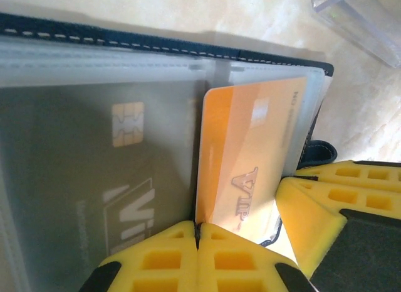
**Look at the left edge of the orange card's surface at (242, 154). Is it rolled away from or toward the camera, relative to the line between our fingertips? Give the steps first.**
Normal (right, down, forward): x=0.58, y=0.36, z=-0.73
Line between the fingertips: x=1.00, y=0.01, z=0.01
Result: toward

